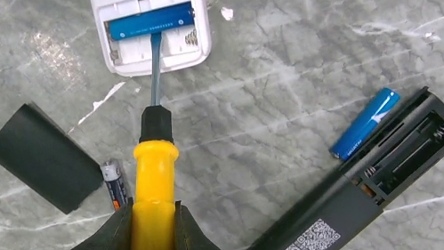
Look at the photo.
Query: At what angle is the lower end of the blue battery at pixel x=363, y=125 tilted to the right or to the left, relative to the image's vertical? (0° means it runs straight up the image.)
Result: To the left by 39 degrees.
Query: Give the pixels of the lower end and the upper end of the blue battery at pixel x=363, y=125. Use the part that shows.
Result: x=337, y=158 and x=392, y=90
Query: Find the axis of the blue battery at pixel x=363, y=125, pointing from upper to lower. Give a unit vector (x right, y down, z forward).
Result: (-0.55, 0.82, 0.12)
